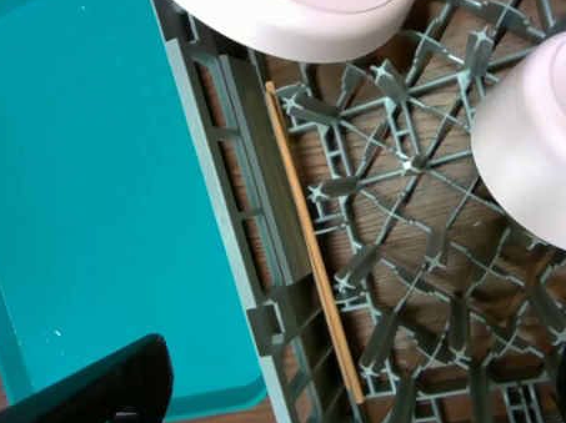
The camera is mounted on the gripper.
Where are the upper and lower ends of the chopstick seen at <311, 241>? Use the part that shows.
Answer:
<266, 81> and <357, 405>
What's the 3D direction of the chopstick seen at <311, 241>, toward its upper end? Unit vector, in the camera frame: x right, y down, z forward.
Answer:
(-0.27, -0.96, 0.00)
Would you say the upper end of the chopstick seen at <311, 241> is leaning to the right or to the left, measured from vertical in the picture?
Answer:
To the left.
